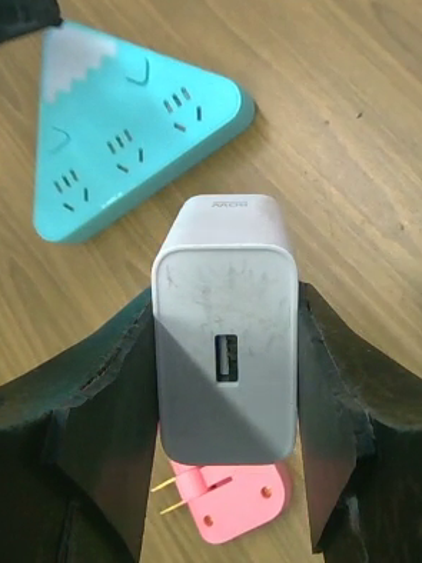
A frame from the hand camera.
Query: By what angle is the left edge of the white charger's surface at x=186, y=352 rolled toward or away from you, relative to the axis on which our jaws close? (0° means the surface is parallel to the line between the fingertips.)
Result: 0°
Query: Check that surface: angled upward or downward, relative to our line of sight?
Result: Down
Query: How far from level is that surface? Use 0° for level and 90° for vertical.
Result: 27°
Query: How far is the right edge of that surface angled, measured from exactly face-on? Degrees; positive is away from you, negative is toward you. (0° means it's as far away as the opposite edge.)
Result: -6
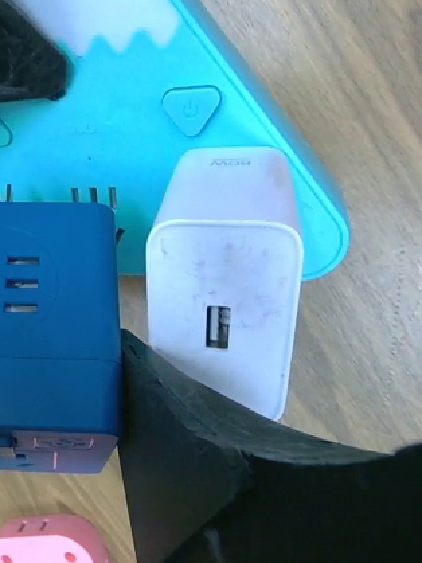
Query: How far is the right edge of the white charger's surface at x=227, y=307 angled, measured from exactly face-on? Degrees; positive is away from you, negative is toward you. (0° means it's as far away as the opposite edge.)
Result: -3
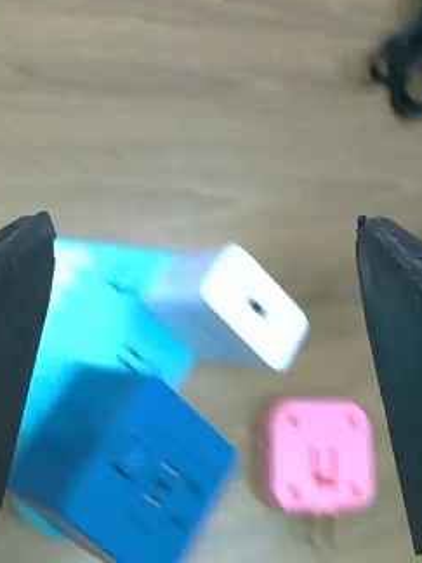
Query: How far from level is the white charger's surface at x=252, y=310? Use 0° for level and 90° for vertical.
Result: 11°
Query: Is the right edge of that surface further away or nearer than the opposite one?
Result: Further away
